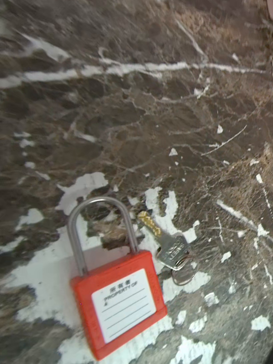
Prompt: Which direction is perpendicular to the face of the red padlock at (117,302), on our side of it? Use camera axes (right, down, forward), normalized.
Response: (0.25, -0.11, -0.96)

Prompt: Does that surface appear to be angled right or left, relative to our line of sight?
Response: right

